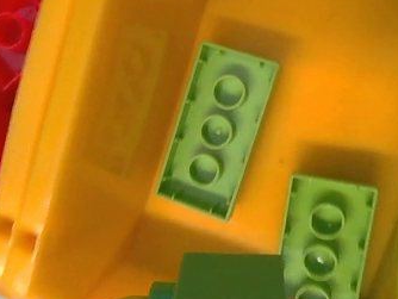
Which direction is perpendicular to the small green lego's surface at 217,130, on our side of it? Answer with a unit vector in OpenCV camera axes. [-0.25, 0.08, -0.96]
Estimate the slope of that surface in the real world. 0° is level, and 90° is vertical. 2°
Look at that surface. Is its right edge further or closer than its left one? closer
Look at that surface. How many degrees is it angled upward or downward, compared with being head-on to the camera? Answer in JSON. {"direction": "down", "degrees": 3}
